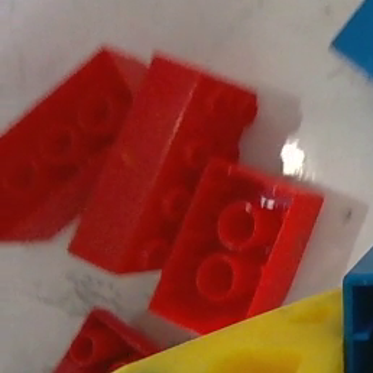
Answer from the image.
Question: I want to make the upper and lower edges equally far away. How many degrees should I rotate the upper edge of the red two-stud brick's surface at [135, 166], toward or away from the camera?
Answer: turn it 8° toward the camera

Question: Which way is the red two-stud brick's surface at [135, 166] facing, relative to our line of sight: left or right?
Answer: left

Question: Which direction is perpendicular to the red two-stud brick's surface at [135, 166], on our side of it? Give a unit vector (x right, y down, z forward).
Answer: x=-0.59, y=-0.07, z=-0.80

